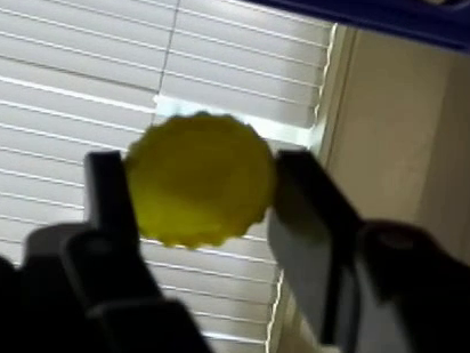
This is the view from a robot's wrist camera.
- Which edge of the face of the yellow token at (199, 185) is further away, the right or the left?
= Right
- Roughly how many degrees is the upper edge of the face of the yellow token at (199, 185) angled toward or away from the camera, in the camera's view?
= 6° away
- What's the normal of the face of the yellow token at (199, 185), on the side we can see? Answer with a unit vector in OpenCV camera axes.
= (0.24, -0.11, -0.97)
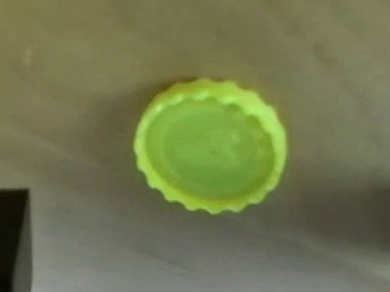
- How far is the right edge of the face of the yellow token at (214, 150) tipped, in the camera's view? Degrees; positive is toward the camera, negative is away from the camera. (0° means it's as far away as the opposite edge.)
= 9
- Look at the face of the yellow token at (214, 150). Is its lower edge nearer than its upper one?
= No
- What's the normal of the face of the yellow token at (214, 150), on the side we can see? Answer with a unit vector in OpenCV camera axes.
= (-0.15, 0.58, -0.80)
